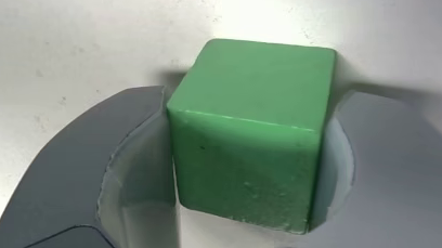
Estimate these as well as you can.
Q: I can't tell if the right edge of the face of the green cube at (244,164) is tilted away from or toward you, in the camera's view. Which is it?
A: Toward me.
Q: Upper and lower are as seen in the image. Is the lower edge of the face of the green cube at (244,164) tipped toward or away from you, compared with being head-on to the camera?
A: Away from me.
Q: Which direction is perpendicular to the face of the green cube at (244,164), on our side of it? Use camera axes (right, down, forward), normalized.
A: (-0.28, 0.54, -0.79)
